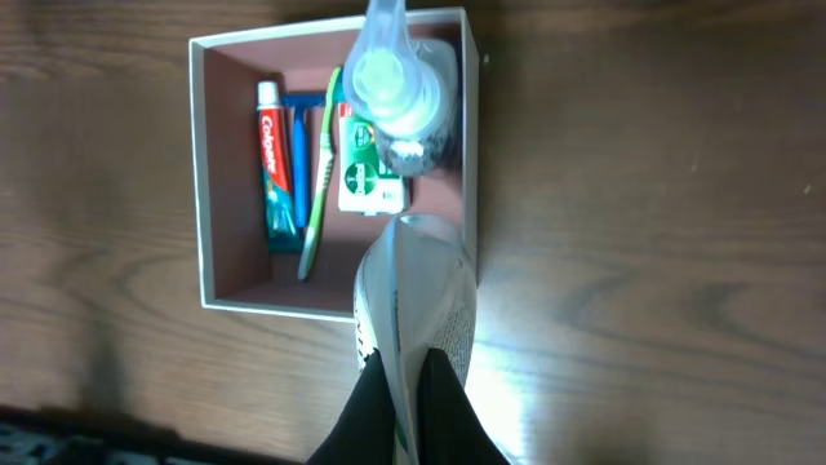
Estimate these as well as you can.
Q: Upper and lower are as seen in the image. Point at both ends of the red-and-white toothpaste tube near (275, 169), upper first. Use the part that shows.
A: (267, 81) and (283, 252)
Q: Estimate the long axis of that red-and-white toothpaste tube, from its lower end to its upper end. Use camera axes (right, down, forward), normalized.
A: (-0.03, -0.98, -0.19)
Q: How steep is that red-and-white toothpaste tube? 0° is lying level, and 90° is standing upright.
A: 5°
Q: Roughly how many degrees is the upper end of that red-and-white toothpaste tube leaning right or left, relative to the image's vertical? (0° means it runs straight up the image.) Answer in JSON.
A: {"direction": "left", "degrees": 5}
